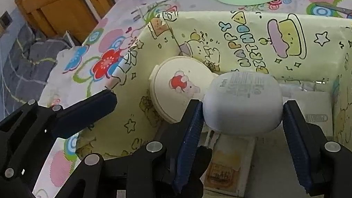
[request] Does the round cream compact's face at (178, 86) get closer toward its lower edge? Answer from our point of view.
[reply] yes
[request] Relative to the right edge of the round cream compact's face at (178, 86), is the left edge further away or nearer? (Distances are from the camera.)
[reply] nearer
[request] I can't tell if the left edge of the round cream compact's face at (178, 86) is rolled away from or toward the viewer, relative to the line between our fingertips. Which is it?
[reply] toward
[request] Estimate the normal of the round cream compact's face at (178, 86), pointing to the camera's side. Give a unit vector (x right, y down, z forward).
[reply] [0.31, -0.24, -0.92]
